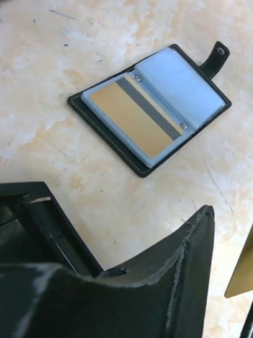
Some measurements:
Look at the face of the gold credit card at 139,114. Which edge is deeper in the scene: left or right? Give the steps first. Normal (right, down, forward): [0.21, -0.39, -0.90]
Result: right
